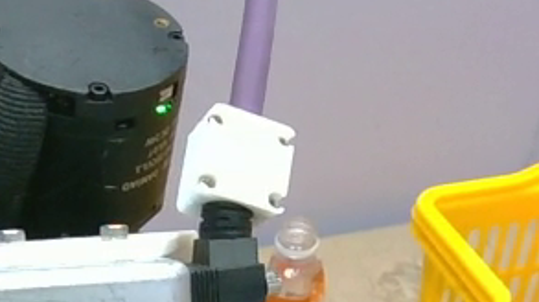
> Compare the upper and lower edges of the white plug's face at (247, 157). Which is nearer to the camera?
Lower.
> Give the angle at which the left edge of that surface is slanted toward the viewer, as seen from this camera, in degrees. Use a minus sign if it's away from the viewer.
19
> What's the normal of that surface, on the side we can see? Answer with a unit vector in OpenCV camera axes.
[0.33, -0.37, -0.87]
